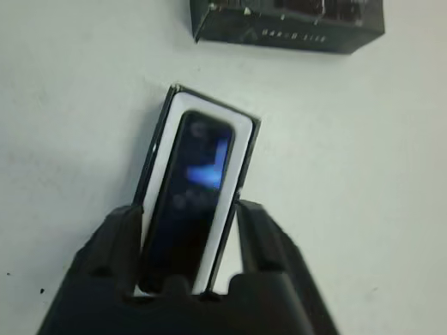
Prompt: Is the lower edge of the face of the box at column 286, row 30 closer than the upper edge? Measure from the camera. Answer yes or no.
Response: No.

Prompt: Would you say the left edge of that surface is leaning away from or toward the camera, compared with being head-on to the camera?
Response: Toward the camera.

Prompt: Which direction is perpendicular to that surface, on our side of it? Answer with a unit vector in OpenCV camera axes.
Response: x=0.09, y=0.99, z=-0.12

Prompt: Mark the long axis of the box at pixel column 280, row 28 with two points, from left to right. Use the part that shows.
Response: column 190, row 24 and column 383, row 36

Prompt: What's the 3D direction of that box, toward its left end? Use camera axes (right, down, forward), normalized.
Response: x=-0.93, y=0.05, z=-0.36

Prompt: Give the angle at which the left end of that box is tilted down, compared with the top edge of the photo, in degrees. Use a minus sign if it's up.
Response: -4

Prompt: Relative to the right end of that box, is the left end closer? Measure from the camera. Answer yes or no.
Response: Yes.

